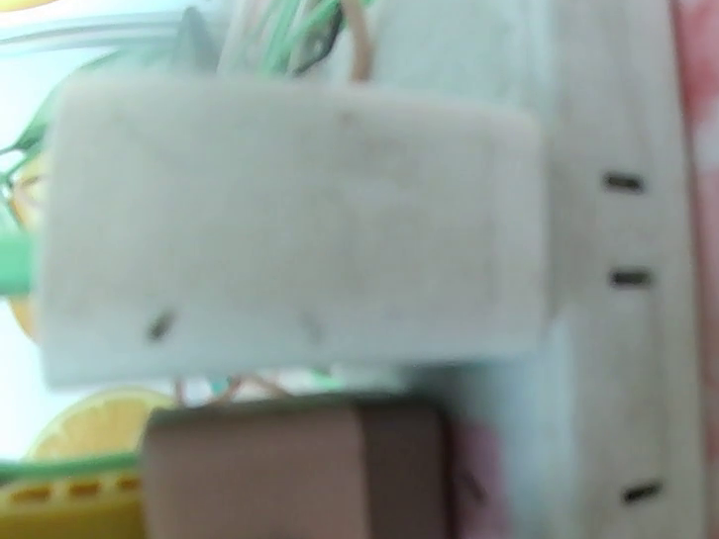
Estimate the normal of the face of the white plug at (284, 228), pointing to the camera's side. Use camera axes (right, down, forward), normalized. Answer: [0.28, -0.14, -0.95]
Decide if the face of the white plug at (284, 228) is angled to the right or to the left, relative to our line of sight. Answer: To the right.
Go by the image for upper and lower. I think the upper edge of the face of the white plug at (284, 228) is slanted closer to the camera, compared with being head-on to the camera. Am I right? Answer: No.
